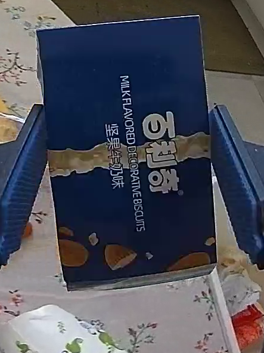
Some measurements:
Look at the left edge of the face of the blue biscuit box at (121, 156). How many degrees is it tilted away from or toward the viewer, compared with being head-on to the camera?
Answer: toward by 2°
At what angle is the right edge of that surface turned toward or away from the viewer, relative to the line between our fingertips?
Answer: away by 2°
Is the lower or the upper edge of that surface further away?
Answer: lower
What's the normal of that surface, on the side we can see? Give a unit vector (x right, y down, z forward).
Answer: (0.06, 0.26, -0.96)
